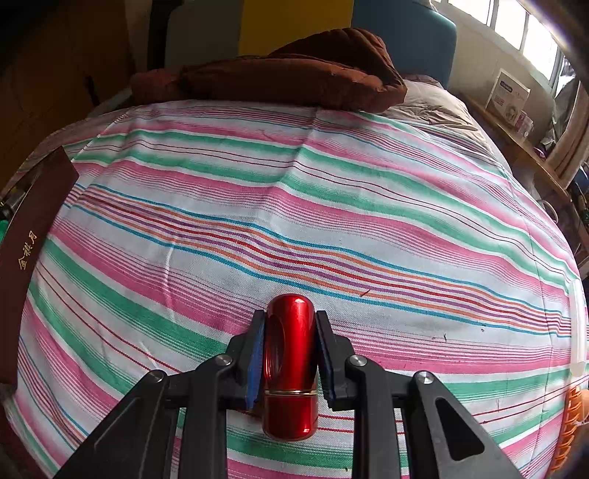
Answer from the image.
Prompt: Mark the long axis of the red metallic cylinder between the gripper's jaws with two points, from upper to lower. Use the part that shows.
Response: (290, 293) and (289, 440)

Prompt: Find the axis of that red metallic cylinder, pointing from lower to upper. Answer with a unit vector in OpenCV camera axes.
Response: (-0.01, -0.82, 0.57)

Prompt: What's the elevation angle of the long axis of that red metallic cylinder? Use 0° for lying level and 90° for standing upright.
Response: 1 degree

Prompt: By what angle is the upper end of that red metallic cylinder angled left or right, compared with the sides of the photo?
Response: 0 degrees

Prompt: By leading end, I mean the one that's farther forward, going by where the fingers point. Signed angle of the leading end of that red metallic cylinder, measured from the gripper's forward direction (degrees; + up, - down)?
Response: 45

